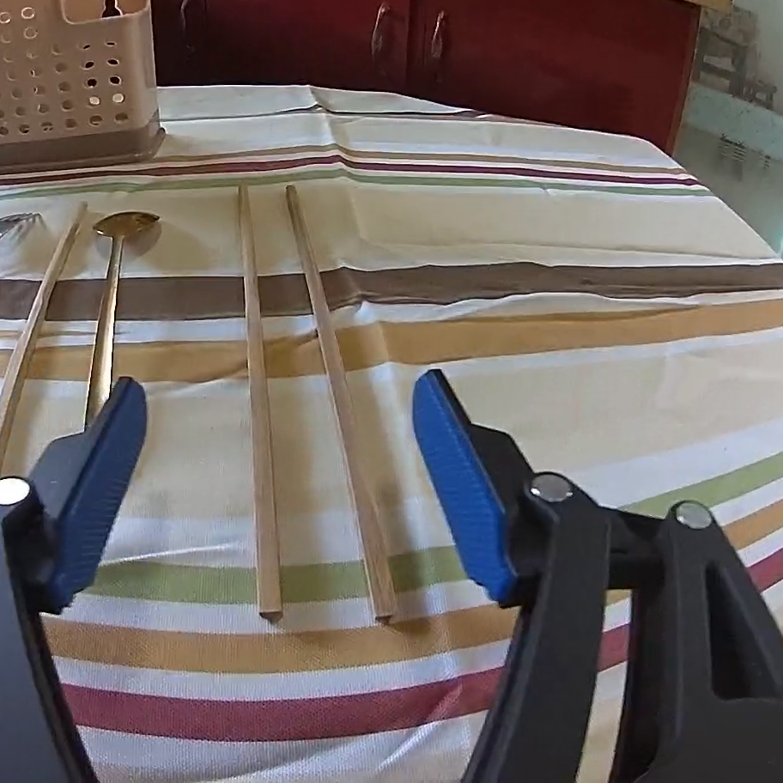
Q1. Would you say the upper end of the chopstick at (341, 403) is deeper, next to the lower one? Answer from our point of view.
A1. Yes

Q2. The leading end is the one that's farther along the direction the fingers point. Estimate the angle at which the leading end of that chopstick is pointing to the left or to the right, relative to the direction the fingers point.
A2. 5° left

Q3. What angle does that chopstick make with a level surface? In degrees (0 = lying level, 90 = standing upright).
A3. 0°

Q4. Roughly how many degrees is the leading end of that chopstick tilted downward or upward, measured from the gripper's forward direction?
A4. 19° up

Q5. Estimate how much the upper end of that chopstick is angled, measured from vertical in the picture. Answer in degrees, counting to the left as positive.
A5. 13

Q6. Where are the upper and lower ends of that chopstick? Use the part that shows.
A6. (290, 184) and (388, 619)

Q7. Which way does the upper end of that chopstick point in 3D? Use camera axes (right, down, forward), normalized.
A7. (-0.25, -0.75, 0.62)

